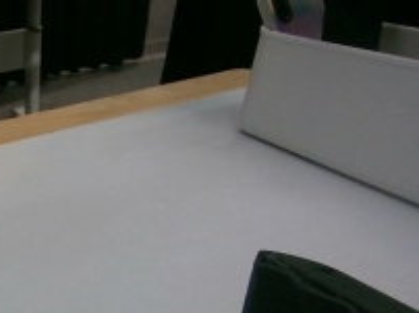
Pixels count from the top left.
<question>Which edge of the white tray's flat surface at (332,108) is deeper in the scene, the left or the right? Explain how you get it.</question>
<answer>Normal (right, down, forward): (-0.65, 0.24, -0.72)
Result: the left edge</answer>
